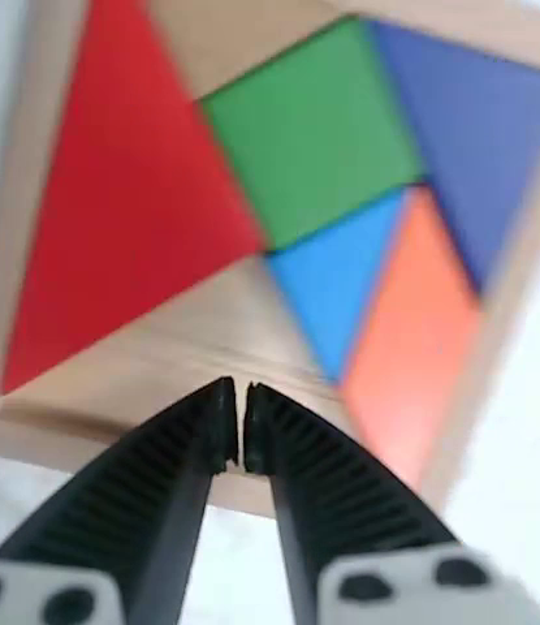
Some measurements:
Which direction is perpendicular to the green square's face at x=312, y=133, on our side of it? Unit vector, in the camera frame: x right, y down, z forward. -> x=-0.01, y=0.17, z=-0.99
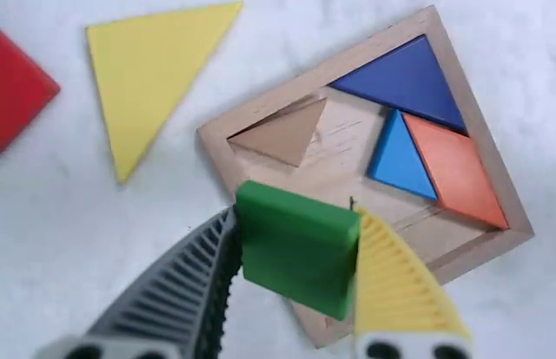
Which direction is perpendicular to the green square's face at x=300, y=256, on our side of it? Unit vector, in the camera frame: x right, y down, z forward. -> x=-0.40, y=0.49, z=-0.77
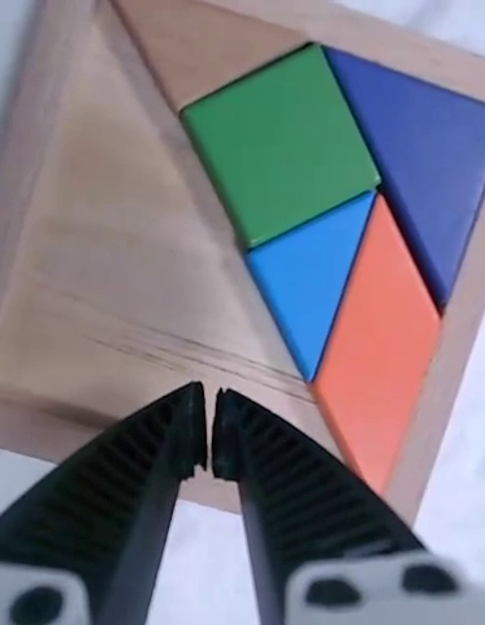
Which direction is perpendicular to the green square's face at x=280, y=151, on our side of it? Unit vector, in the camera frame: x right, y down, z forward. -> x=0.07, y=0.04, z=-1.00
